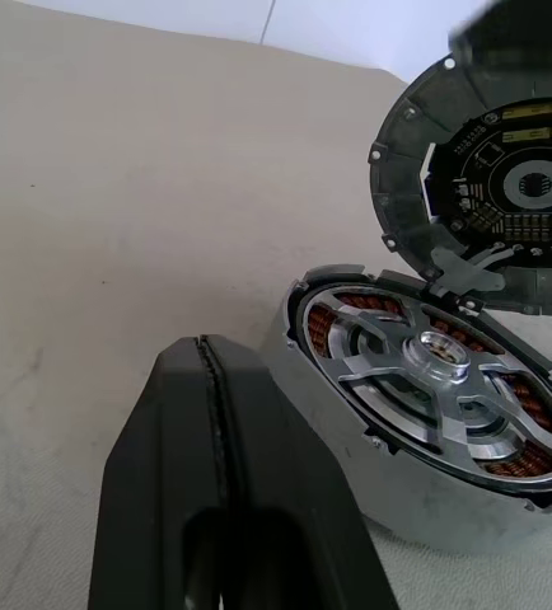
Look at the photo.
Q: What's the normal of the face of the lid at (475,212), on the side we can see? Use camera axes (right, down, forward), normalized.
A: [-0.44, 0.43, -0.79]
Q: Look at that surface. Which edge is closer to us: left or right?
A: Right
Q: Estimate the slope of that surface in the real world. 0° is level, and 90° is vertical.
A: 86 deg
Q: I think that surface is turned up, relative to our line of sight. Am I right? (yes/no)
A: No
